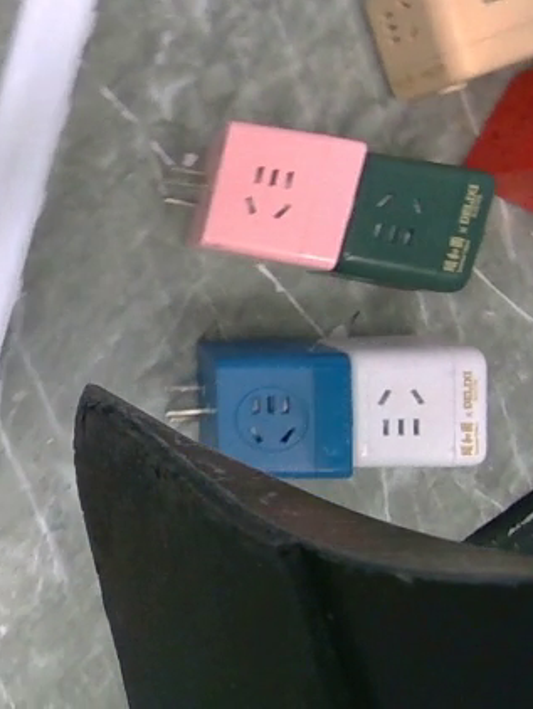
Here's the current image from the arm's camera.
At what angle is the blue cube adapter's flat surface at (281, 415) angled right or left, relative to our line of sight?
15 degrees right.
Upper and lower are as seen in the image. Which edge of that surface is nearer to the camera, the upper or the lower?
The upper edge.
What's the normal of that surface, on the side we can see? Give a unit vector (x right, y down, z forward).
(0.24, 0.12, -0.96)
